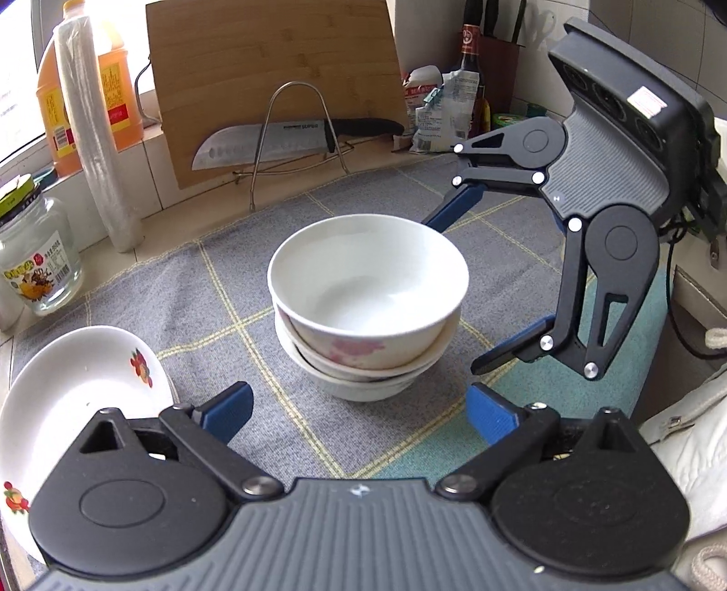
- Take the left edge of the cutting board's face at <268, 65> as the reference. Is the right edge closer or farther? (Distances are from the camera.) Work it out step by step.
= Normal (right, down, forward): (0.58, 0.31, -0.75)
Result: farther
